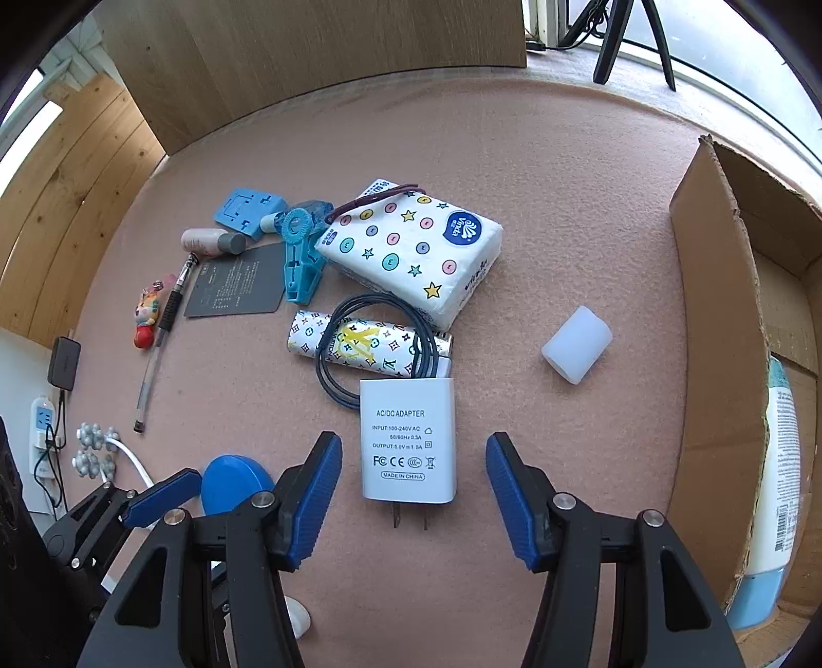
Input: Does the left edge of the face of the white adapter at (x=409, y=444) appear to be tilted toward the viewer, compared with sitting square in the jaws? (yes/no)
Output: no
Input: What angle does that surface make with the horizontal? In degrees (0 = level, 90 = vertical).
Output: 8 degrees
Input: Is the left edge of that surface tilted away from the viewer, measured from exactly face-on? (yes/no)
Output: yes
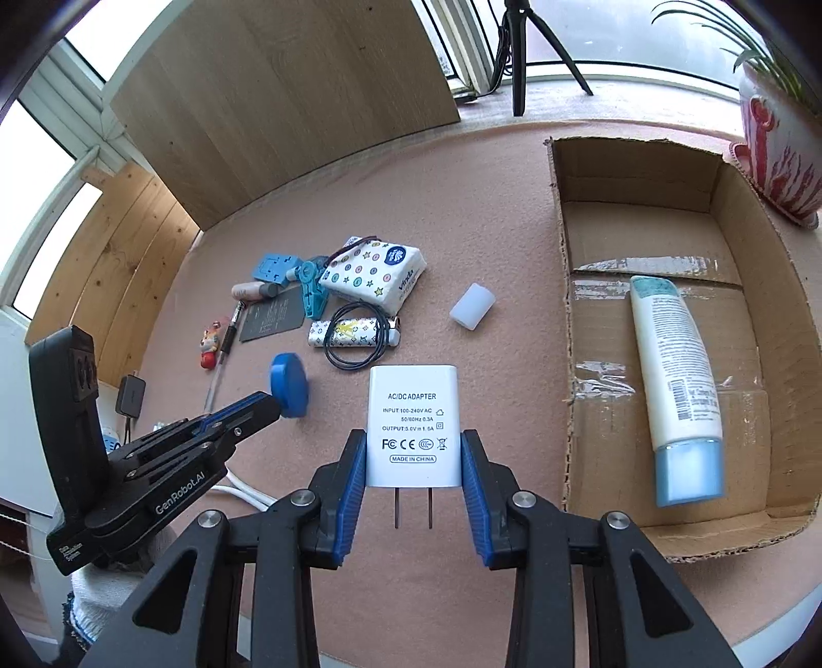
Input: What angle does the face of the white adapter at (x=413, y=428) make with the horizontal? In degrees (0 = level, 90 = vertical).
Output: 19 degrees
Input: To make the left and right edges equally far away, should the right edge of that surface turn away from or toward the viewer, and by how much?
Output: turn it away from the viewer by 2 degrees
